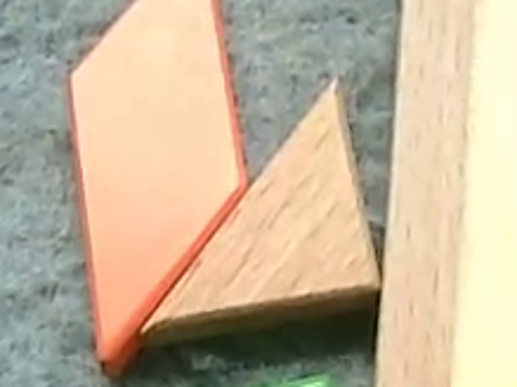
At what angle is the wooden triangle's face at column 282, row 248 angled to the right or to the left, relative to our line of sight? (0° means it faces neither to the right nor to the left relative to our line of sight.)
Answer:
2 degrees left
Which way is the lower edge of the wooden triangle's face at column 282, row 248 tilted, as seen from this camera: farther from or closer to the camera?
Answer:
closer
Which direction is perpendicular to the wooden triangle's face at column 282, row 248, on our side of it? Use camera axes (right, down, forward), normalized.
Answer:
[-0.05, -0.47, -0.88]
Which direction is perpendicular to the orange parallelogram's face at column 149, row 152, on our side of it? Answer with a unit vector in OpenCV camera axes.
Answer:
[-0.09, -0.47, -0.88]
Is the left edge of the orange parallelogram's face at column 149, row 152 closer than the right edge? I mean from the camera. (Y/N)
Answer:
N
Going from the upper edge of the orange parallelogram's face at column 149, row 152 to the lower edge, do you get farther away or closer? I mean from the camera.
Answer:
closer
